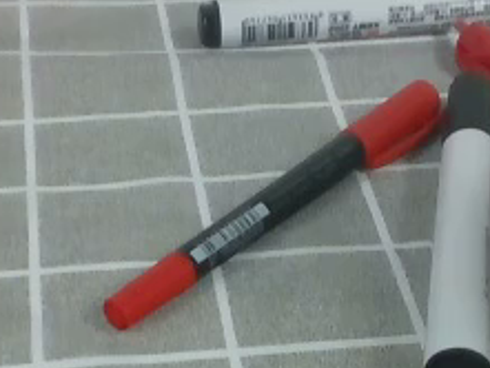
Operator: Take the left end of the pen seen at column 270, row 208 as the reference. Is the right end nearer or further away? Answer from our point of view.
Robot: further away
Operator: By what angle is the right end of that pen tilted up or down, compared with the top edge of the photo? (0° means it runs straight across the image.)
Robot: up by 34°
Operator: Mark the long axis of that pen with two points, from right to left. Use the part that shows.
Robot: column 439, row 92 and column 107, row 318
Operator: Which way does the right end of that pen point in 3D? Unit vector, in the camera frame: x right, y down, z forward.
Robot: x=0.64, y=-0.42, z=0.64
